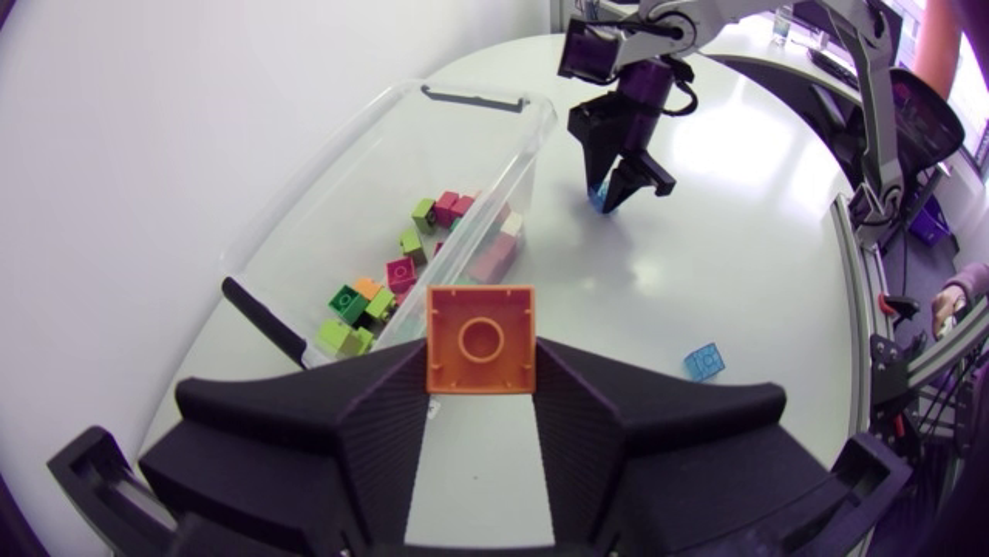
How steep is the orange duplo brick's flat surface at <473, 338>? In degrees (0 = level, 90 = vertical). 22 degrees.
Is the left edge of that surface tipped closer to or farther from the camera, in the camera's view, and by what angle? 0 degrees.
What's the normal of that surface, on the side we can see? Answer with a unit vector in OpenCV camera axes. x=0.06, y=-0.20, z=-0.98
